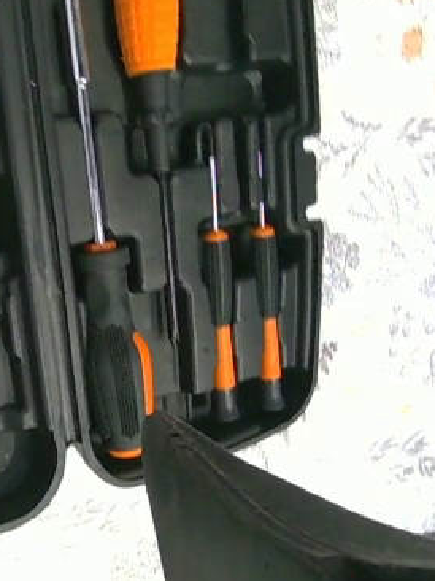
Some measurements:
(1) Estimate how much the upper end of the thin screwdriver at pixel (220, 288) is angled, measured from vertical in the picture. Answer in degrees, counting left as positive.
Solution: 4
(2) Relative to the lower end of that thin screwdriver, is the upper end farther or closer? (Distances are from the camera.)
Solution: closer
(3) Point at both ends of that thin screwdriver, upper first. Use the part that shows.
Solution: (211, 151) and (228, 421)
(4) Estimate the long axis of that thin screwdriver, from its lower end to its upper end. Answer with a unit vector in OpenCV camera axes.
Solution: (-0.07, -0.97, -0.22)
